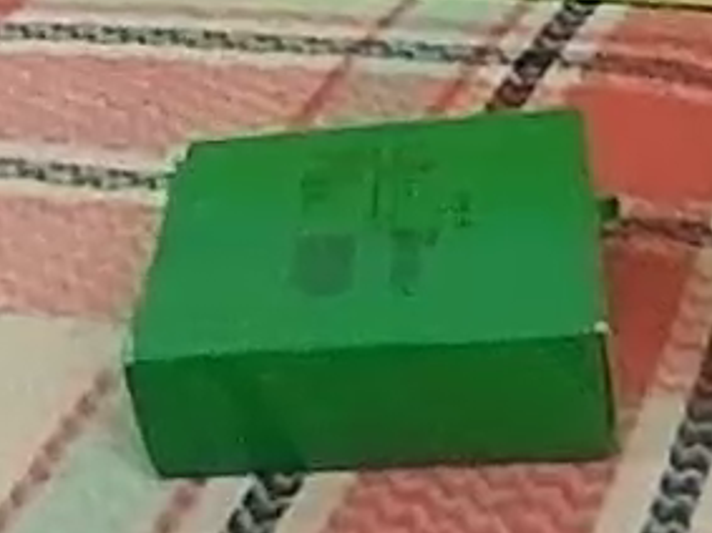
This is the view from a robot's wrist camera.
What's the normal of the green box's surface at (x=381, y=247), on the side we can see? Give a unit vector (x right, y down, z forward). x=-0.10, y=-0.83, z=-0.54
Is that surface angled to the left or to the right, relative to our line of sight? To the left.
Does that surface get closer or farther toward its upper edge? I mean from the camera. Farther.
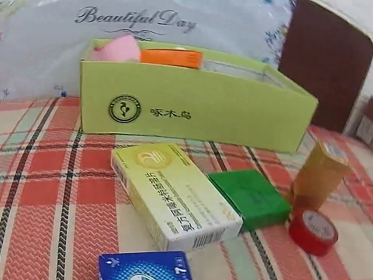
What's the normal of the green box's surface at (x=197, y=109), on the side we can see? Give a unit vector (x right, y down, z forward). x=0.18, y=0.52, z=-0.84
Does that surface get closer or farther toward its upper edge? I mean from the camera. Closer.
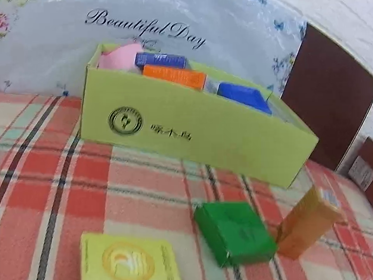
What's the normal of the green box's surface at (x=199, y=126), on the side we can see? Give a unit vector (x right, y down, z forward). x=0.13, y=0.51, z=-0.85
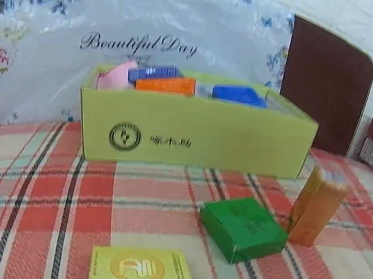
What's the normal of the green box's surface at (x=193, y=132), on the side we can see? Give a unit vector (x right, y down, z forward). x=0.15, y=0.45, z=-0.88
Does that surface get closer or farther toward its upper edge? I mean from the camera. Closer.
